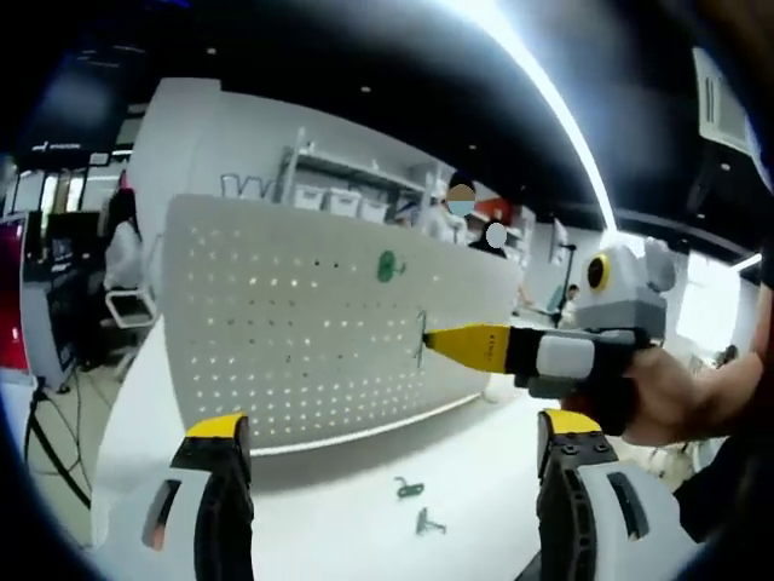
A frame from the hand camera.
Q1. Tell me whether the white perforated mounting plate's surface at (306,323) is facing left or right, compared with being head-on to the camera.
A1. Right.

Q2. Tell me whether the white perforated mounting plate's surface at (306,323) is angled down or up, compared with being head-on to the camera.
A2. Down.

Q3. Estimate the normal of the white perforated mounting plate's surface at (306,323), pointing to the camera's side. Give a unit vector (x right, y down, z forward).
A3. (0.55, 0.24, -0.80)

